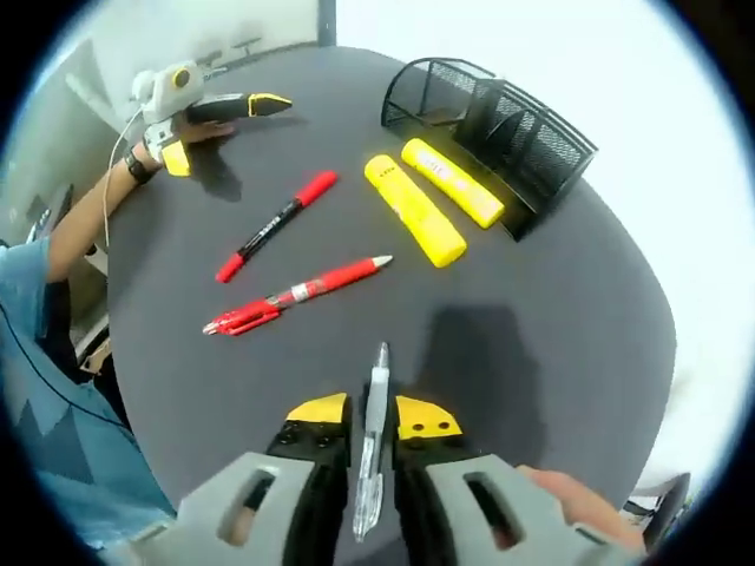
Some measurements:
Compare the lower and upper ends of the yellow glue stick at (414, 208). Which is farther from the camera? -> Upper
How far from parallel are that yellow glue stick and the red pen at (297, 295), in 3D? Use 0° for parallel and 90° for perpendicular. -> 88 degrees
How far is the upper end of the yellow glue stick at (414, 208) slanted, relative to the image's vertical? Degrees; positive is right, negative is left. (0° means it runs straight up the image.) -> -39
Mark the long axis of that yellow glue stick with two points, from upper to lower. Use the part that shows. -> (371, 158) and (453, 260)
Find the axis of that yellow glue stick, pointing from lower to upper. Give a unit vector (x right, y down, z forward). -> (-0.48, -0.81, 0.33)
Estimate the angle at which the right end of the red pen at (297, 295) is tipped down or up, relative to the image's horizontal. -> Up by 23 degrees
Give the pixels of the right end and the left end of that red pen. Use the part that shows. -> (392, 255) and (205, 336)
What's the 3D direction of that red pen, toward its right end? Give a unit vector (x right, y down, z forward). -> (0.89, -0.39, 0.25)
